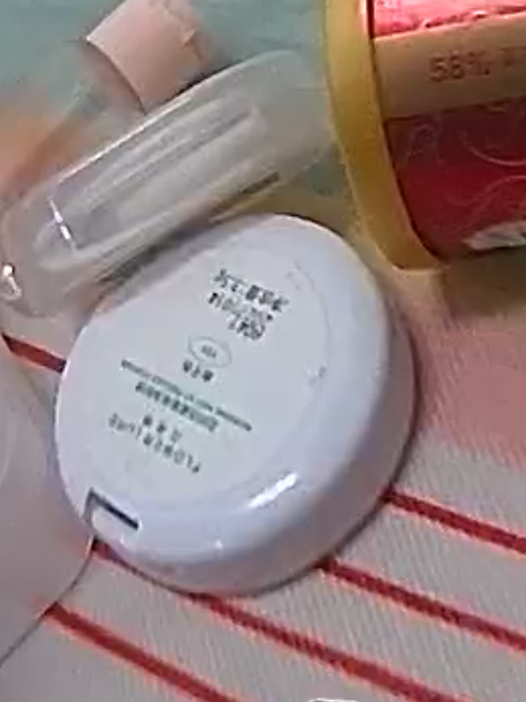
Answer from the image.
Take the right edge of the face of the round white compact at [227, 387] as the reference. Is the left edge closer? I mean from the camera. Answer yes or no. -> No
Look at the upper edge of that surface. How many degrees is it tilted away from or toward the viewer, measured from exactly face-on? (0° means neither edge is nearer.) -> 29 deg away
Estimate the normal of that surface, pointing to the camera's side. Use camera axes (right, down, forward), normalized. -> x=-0.41, y=-0.47, z=-0.78
